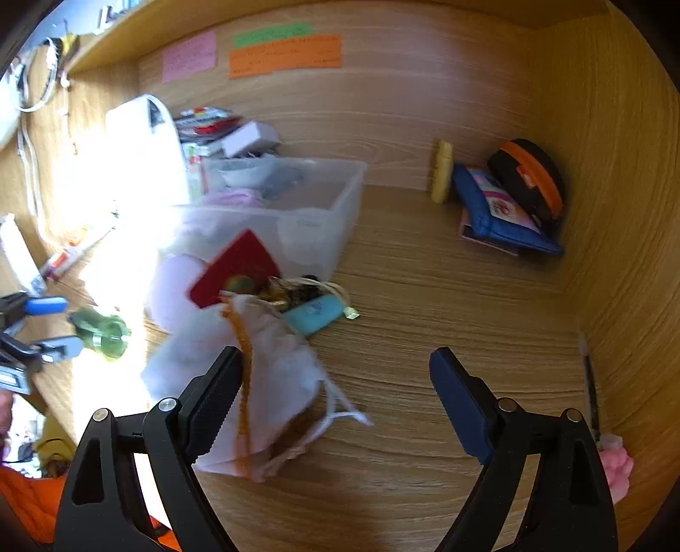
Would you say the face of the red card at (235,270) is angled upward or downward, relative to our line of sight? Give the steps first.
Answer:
Normal (right, down, forward): (0.67, -0.18, -0.72)
Result: Up
